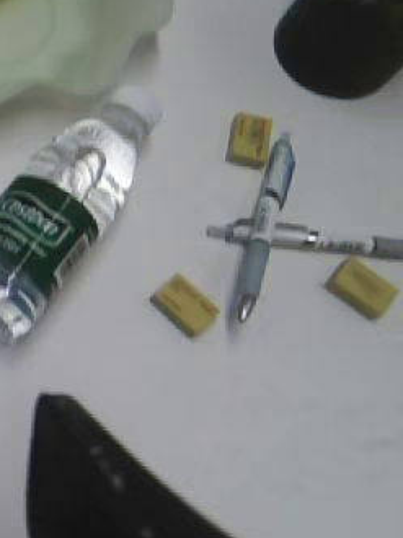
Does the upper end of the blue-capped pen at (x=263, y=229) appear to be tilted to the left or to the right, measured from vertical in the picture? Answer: Right
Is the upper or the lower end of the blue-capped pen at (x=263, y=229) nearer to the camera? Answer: Lower
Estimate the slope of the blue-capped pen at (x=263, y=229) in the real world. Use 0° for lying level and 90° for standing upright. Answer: 10°
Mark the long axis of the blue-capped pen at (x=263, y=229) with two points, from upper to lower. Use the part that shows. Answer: (x=288, y=134) and (x=240, y=321)
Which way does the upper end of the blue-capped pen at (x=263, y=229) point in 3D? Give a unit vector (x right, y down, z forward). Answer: [0.22, -0.78, 0.59]
